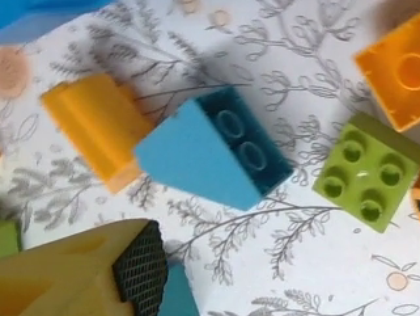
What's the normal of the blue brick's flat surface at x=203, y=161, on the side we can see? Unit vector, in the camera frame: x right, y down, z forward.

x=-0.53, y=0.31, z=-0.79

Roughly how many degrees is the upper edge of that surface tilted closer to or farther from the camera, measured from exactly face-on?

22 degrees closer.

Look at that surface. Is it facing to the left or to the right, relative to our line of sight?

Left.

